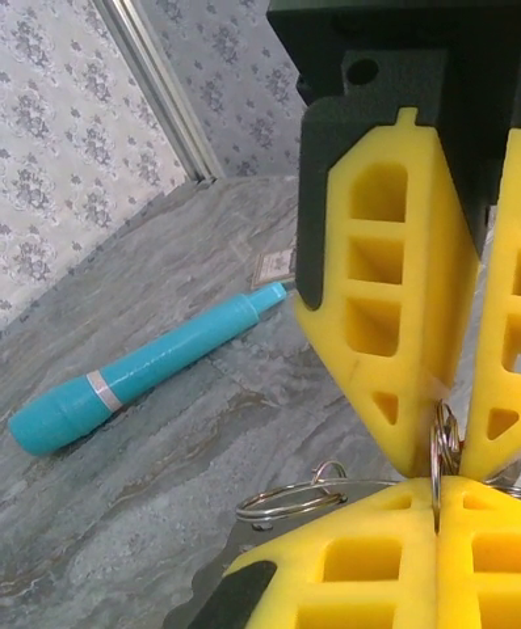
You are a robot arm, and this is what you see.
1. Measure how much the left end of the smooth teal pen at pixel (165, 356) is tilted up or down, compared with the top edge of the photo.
Down by 30 degrees.
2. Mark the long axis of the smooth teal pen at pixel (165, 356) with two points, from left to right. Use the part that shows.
(18, 442) and (283, 286)
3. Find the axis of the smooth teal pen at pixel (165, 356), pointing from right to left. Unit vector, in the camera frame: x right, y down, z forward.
[-0.82, 0.52, -0.22]
